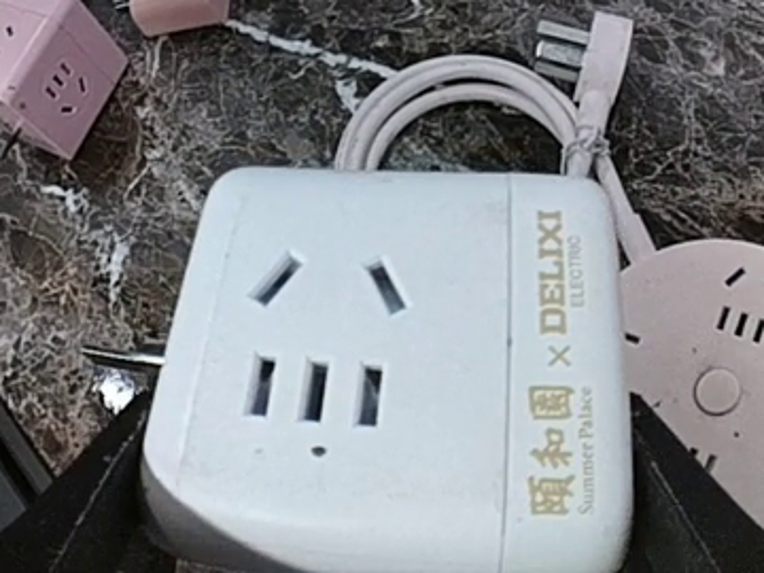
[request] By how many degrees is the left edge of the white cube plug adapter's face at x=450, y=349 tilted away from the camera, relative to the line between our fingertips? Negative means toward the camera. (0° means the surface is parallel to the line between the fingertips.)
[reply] 5
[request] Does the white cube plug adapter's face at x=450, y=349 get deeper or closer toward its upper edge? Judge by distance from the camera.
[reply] deeper
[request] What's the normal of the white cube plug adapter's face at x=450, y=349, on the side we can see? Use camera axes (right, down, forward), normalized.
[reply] (-0.10, -0.45, -0.89)
